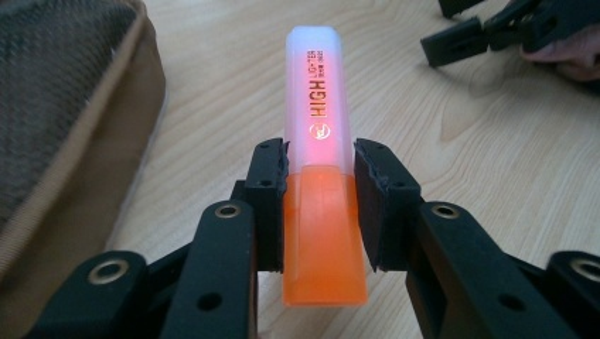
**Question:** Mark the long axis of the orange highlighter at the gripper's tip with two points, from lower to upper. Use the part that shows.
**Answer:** (324, 305) and (311, 26)

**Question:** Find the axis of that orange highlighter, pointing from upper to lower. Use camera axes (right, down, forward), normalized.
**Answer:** (0.01, 0.89, -0.46)

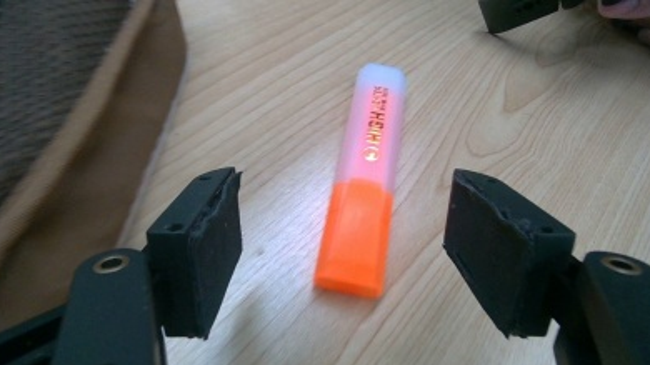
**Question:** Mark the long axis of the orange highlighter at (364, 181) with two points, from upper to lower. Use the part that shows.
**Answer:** (383, 64) and (345, 293)

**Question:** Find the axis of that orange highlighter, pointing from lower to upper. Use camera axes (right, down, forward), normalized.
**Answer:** (0.19, -0.78, 0.60)

